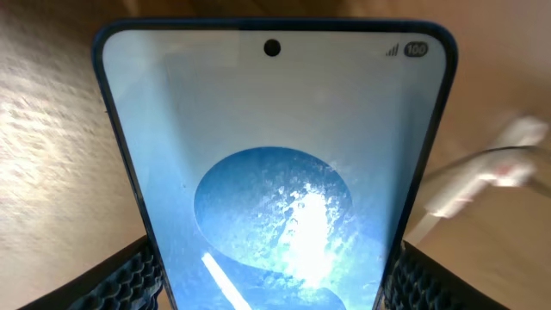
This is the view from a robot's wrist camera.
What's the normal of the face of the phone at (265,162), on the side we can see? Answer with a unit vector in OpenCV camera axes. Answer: [-0.05, 0.49, -0.87]
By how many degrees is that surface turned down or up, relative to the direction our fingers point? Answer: Down by 4 degrees
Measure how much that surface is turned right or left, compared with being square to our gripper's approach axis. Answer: Left by 2 degrees
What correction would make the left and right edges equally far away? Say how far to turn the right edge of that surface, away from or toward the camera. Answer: Turn it away from the camera by 5 degrees
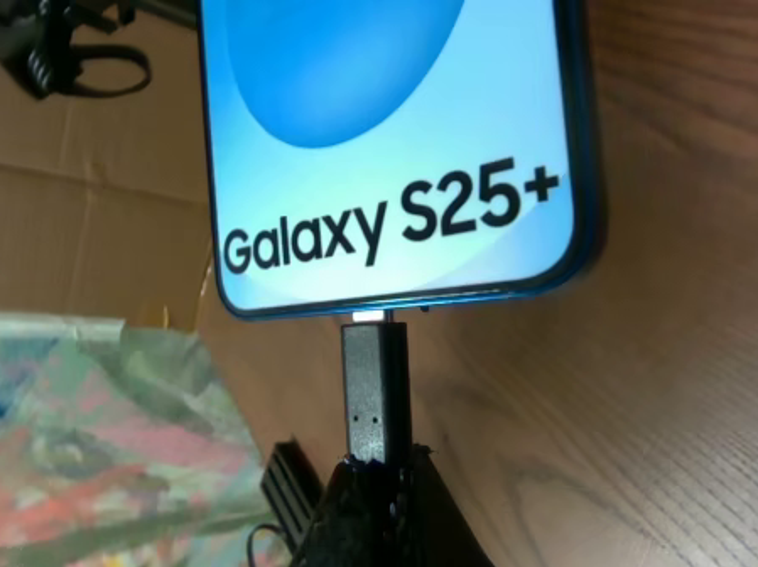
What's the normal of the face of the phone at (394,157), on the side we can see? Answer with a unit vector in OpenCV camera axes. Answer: [-0.50, 0.01, -0.87]
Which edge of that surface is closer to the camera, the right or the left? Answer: The right edge
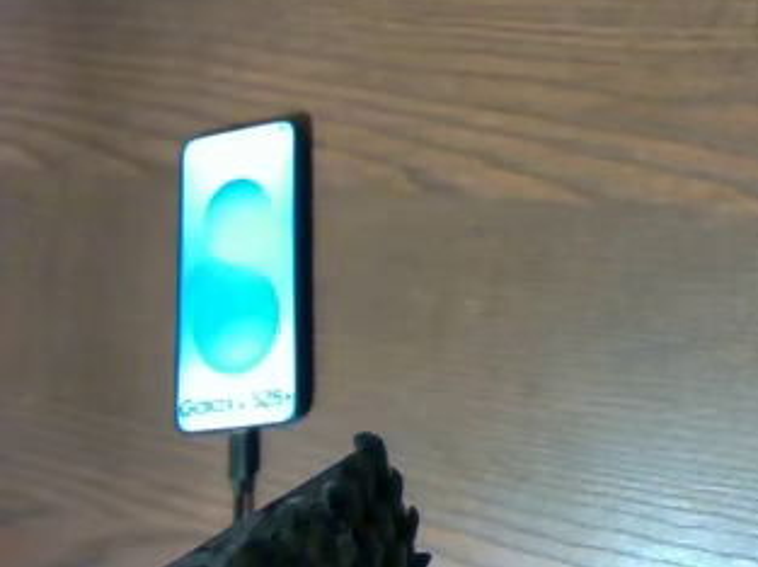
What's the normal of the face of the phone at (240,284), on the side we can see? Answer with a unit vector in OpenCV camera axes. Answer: [-0.63, -0.07, -0.78]
